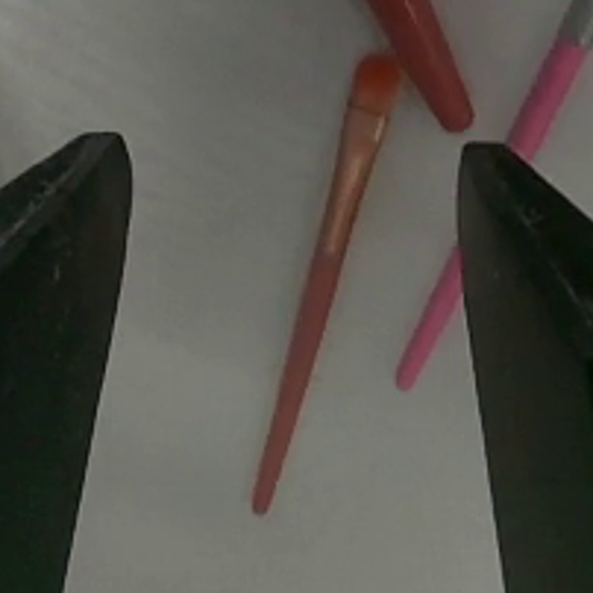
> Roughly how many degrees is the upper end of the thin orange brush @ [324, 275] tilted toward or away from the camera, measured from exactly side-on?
35 degrees toward.
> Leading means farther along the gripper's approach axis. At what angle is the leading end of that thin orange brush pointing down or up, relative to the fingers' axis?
62 degrees up.
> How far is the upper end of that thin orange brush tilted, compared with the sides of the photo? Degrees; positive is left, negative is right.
-15
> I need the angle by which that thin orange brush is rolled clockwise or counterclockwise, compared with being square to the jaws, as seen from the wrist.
15 degrees clockwise.
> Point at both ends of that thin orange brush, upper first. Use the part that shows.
[384, 54] and [259, 512]
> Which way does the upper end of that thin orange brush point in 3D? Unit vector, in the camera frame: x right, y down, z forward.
[0.21, -0.79, -0.58]
